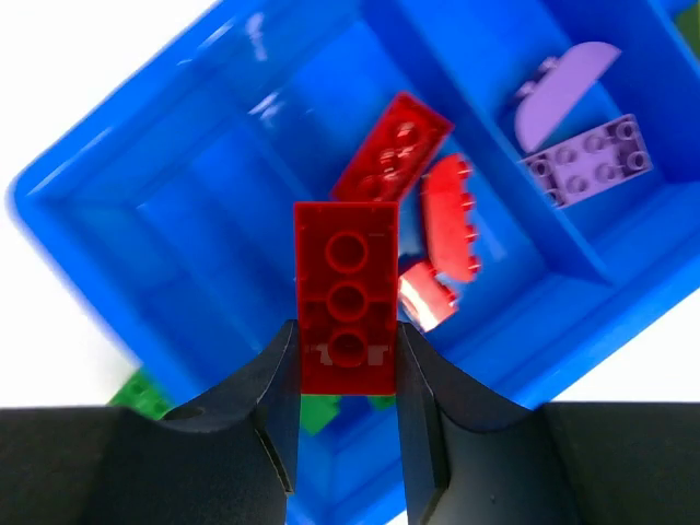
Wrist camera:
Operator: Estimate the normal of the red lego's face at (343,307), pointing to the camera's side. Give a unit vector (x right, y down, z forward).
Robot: [-0.02, 0.15, -0.99]
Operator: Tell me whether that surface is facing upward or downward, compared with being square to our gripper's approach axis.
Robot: up
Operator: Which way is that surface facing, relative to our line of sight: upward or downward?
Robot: down
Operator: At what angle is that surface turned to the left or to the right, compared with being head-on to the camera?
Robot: left by 2°
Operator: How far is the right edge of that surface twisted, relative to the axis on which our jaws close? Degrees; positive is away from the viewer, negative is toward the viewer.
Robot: -1
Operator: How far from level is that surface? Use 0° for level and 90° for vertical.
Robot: 4°
